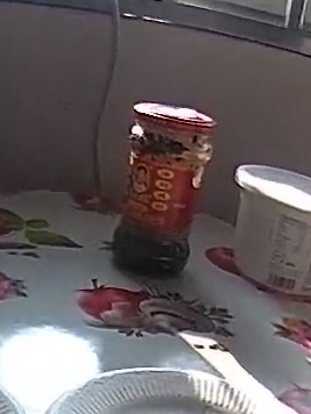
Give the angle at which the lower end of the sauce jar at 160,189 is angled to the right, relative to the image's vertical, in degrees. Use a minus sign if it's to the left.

-8

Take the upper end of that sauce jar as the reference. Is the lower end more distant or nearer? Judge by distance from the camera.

more distant

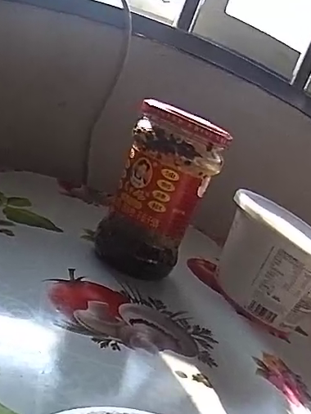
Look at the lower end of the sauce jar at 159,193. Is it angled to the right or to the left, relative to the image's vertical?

left

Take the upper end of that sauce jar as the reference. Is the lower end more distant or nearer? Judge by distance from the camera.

more distant

